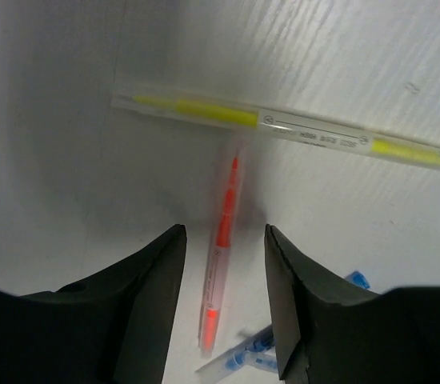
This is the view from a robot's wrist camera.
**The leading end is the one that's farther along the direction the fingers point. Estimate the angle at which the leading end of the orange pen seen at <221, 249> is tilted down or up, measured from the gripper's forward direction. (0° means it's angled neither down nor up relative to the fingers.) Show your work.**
Ends: upper <238, 152>; lower <202, 355>
Axis, lower to upper (right, down, forward): x=0.13, y=-0.84, z=-0.52
Fingers: x=0.04, y=-0.77, z=0.64
Result: 71 degrees up

